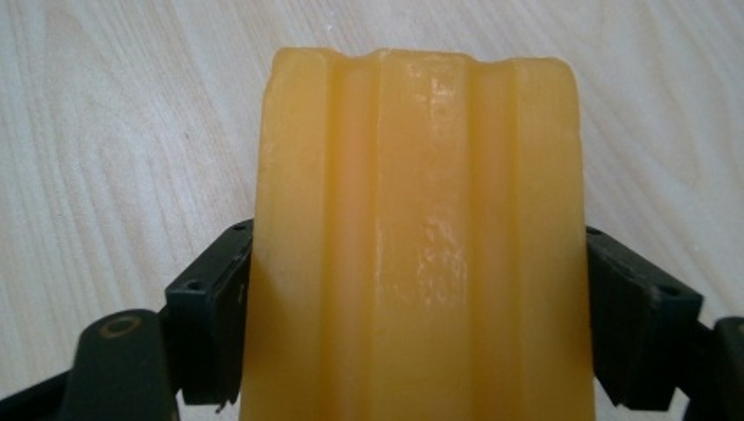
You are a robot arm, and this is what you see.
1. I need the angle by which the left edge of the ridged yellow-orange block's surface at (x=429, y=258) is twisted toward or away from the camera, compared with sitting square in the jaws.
0 degrees
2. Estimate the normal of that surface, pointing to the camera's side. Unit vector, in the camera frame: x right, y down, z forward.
[0.00, -0.09, -1.00]
